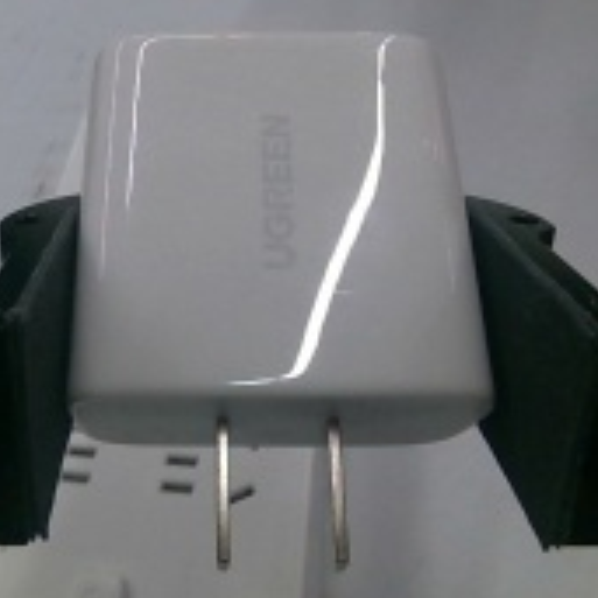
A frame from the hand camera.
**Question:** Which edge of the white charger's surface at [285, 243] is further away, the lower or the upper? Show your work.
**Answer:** Normal (right, down, forward): (0.09, -0.38, -0.92)
Result: Upper.

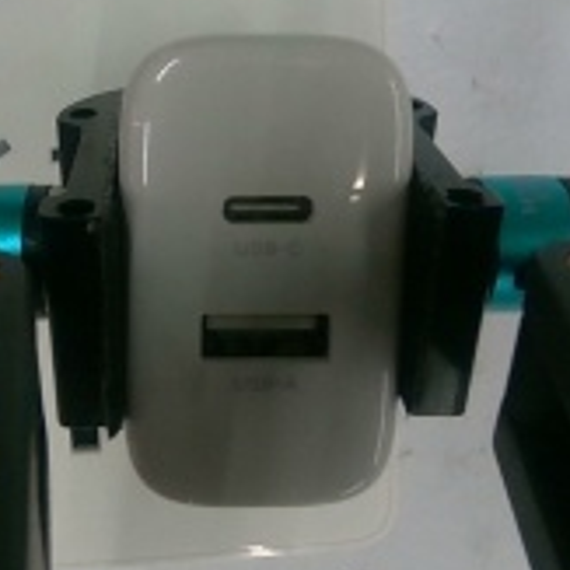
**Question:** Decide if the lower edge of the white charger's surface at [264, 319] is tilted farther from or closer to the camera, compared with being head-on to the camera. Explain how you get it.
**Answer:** Normal (right, down, forward): (0.12, 0.29, -0.95)
Result: Farther.

